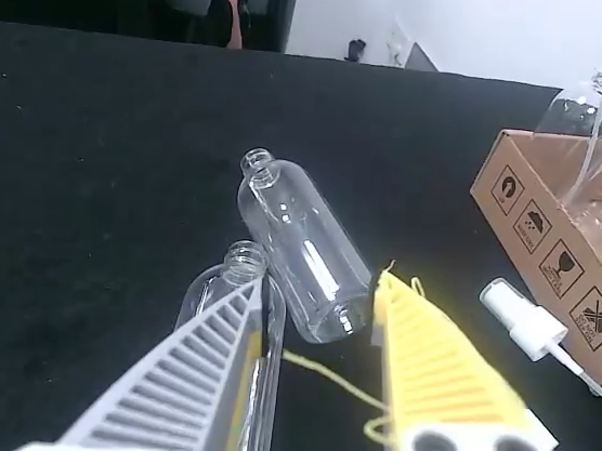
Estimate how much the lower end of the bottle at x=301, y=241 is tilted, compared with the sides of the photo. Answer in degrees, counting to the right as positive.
29

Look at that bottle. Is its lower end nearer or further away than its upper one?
nearer

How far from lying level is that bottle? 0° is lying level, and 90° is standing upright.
4 degrees

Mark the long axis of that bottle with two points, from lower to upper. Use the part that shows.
x=351, y=333 and x=251, y=150

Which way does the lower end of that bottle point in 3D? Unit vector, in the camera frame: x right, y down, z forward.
x=0.41, y=0.75, z=-0.52

